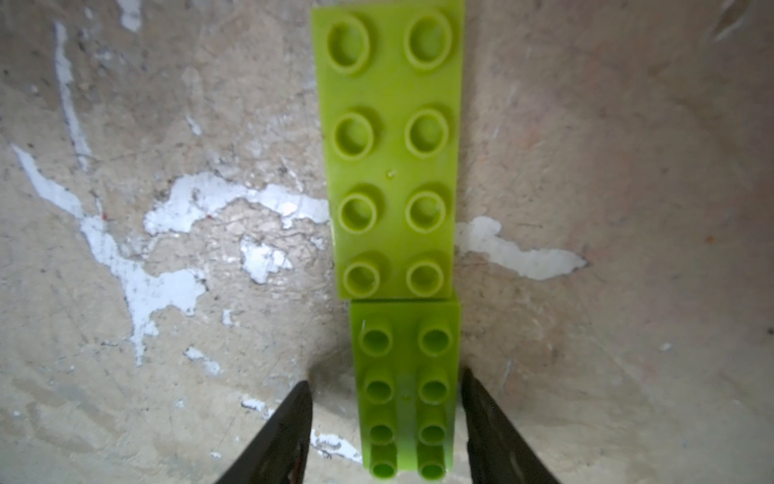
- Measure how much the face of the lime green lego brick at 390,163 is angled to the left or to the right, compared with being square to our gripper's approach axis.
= To the left by 2 degrees.
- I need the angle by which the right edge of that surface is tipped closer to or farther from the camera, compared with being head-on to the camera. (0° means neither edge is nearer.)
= Closer to the camera by 1 degree.
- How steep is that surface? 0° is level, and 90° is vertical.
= 2 degrees.
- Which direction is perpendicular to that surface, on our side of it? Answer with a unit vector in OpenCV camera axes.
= x=-0.03, y=0.31, z=-0.95
